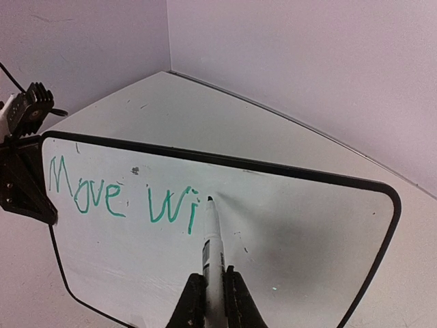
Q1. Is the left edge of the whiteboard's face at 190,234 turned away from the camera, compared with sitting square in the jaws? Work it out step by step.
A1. Normal (right, down, forward): (-0.21, 0.20, -0.96)
Line between the fingertips: (1.00, -0.01, 0.02)
Result: yep

